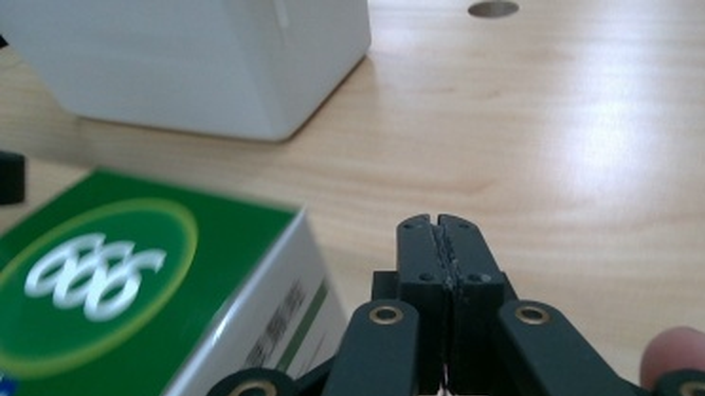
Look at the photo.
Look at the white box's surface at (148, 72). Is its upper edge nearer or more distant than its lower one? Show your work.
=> Normal (right, down, forward): [-0.40, 0.67, -0.63]
Result: Nearer
